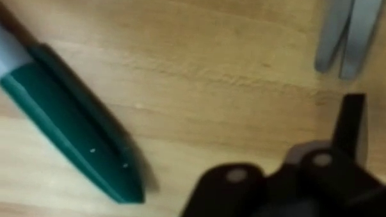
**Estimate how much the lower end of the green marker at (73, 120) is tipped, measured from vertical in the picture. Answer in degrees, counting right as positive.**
38

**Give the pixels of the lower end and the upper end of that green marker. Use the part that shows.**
(138, 204) and (0, 25)

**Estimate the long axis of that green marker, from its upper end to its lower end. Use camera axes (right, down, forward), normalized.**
[0.56, 0.83, -0.05]

